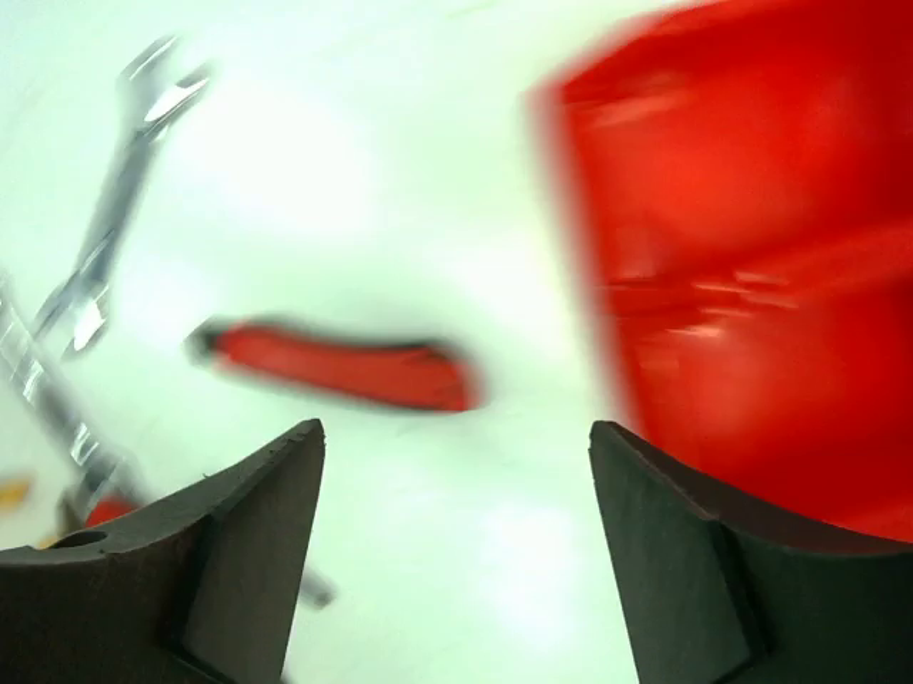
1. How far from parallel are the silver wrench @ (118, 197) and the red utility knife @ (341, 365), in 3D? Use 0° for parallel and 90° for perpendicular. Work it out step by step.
Ends: upper (177, 39); lower (62, 353)
Axis, lower to upper (right, down, forward): (0.39, -0.92, -0.08)
Other ends: right (479, 390); left (190, 337)
Other axis, left to right: (0.98, 0.18, -0.07)
Result: 77°
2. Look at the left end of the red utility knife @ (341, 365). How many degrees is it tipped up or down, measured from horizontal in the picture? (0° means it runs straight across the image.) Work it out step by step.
Ends: left (190, 337); right (479, 390)
Result: 10° up
